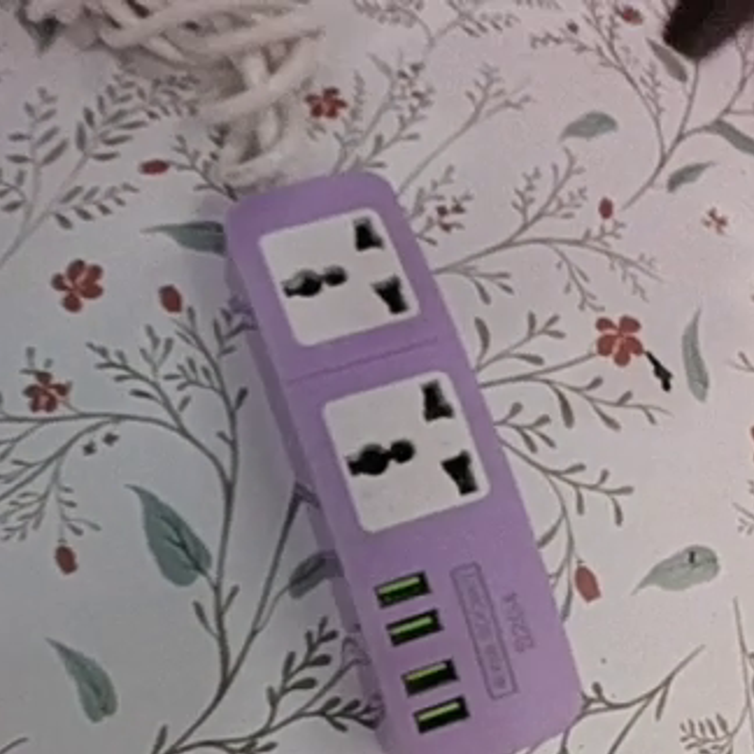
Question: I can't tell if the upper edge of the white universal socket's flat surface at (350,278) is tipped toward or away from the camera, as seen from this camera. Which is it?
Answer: Away.

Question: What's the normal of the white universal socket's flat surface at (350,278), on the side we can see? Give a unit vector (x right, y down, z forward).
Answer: [0.14, -0.35, -0.93]

